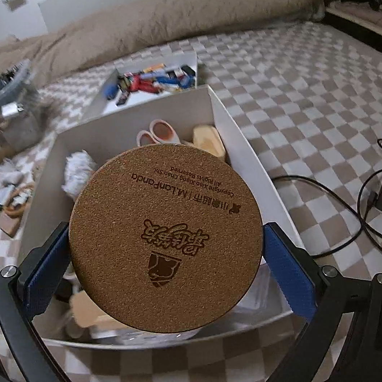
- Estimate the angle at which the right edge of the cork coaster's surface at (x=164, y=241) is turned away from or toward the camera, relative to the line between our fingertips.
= away from the camera by 3°
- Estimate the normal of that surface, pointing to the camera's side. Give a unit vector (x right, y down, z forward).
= [0.15, -0.21, -0.96]
